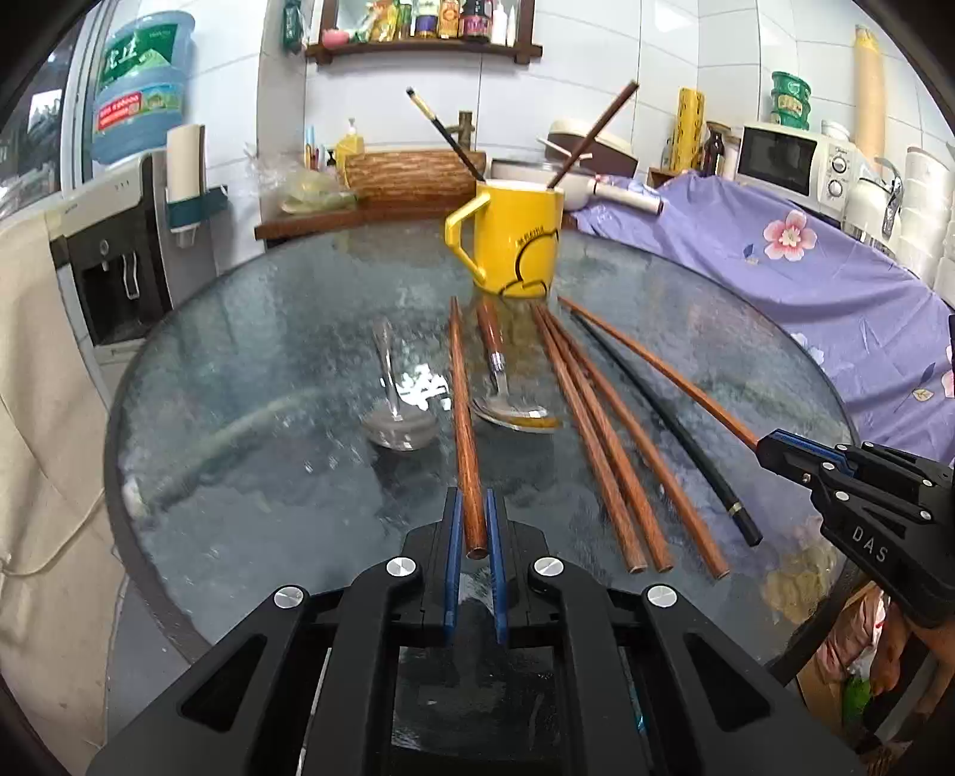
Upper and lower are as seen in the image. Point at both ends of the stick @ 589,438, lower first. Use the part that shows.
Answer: 637,571 and 531,306
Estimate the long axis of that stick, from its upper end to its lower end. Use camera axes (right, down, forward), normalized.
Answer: (0.06, 0.58, -0.81)
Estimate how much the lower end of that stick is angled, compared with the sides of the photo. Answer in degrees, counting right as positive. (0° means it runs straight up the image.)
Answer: 22
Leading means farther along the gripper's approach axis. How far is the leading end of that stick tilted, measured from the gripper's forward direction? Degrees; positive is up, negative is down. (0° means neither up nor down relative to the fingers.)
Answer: 22
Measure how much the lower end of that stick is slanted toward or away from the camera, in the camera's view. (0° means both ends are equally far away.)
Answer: 51° toward
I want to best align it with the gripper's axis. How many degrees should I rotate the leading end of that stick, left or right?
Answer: Turn it 3° right
